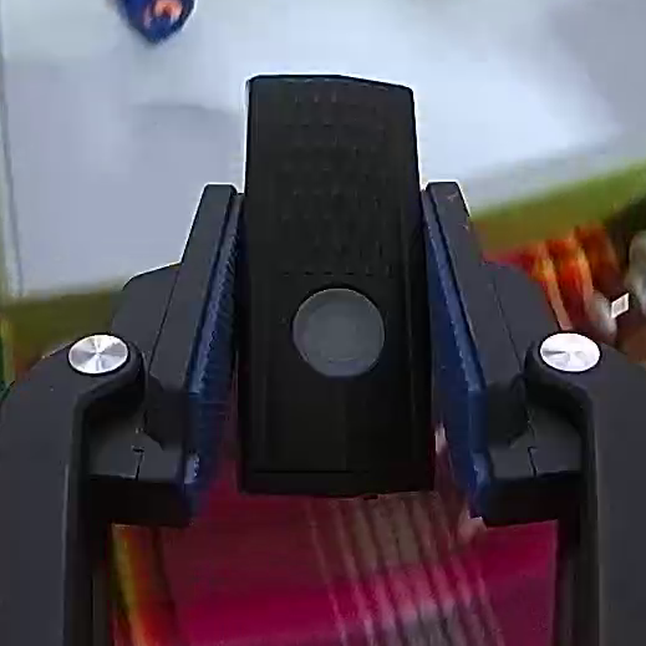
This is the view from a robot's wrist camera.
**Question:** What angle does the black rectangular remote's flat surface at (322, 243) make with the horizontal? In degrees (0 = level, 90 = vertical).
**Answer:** 11 degrees

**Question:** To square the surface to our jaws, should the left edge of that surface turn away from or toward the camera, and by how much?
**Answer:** turn it 9 degrees away from the camera

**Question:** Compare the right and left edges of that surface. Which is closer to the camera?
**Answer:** left

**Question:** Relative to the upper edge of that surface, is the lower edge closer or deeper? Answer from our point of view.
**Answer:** closer

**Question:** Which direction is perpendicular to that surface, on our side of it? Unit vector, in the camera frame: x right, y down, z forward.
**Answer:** x=0.16, y=-0.16, z=-0.97

